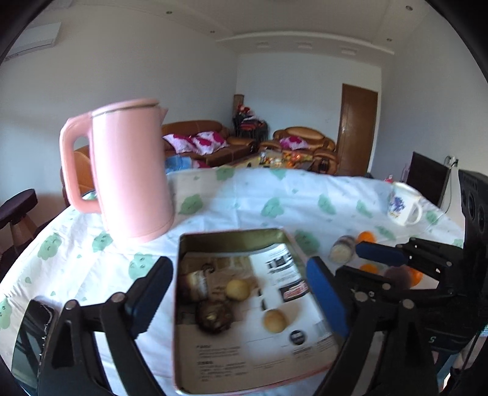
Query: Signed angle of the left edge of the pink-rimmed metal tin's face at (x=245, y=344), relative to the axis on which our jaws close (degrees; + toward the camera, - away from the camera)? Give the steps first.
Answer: Normal (right, down, forward): (0.06, -0.90, -0.44)
Line between the fingertips: (1.00, 0.01, 0.04)
Result: 2
